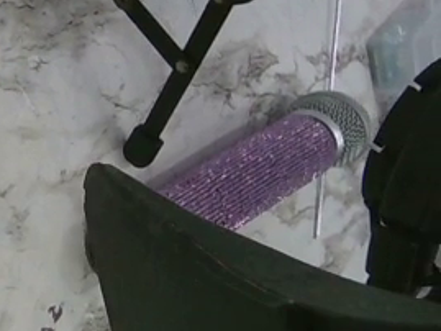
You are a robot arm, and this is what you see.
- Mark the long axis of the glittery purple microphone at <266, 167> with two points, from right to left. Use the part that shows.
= <363, 109> and <177, 220>
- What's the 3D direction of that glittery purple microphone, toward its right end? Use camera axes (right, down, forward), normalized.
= (0.53, -0.33, 0.78)
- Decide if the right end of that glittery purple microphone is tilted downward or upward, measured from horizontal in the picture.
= up
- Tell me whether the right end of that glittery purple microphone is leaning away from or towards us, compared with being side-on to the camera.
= away
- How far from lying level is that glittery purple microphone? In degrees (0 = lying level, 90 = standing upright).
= 3°
